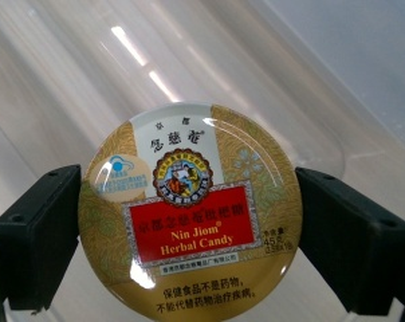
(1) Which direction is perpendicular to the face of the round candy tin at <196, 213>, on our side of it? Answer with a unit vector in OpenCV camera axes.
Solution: x=0.13, y=-0.04, z=-0.99
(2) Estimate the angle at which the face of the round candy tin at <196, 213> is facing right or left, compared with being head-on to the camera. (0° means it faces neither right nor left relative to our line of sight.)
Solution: Right by 6°
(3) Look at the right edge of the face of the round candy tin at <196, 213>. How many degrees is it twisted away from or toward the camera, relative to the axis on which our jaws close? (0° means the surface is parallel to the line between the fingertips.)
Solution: Toward the camera by 2°
